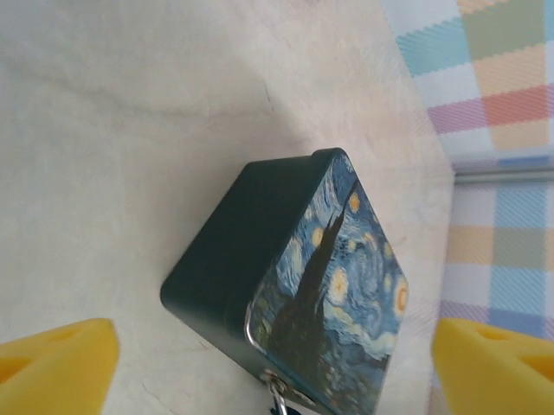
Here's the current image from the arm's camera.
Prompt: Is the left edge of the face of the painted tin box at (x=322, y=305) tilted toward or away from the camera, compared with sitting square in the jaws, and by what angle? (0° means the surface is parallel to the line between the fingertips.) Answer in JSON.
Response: {"direction": "toward", "degrees": 49}

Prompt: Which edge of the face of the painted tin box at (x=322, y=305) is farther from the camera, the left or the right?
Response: The right edge

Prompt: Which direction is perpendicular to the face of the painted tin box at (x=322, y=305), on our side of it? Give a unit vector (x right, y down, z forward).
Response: x=0.76, y=0.00, z=-0.65

